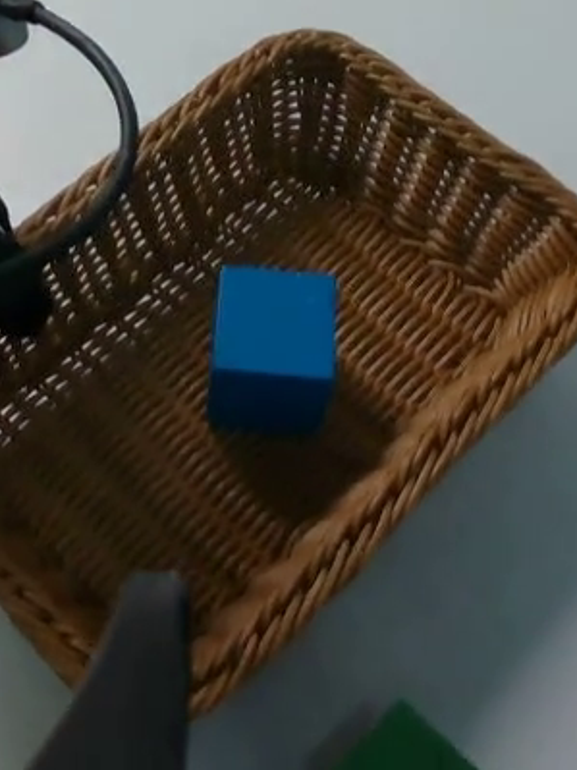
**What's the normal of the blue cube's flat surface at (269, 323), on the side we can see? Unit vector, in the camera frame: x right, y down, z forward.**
x=0.06, y=-0.52, z=-0.85

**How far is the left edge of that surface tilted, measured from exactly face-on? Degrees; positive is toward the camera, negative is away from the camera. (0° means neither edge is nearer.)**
3

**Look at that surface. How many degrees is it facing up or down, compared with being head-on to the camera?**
Up by 34 deg

